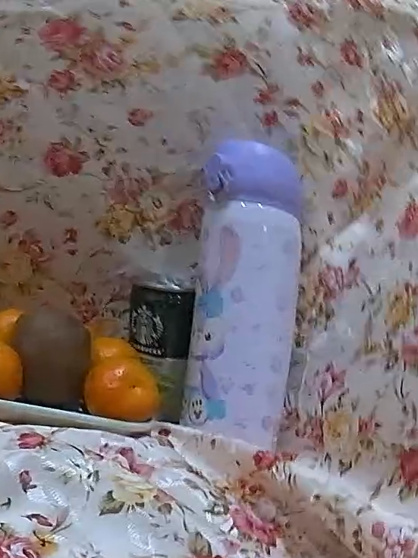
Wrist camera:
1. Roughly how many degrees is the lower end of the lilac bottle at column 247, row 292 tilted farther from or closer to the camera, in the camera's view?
Closer to the camera by 7°
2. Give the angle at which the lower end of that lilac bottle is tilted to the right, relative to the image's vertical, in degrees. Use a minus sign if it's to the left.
-3
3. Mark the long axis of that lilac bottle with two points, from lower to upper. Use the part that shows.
column 231, row 444 and column 249, row 140
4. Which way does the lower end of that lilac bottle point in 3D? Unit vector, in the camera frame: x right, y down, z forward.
(-0.09, 0.99, -0.12)
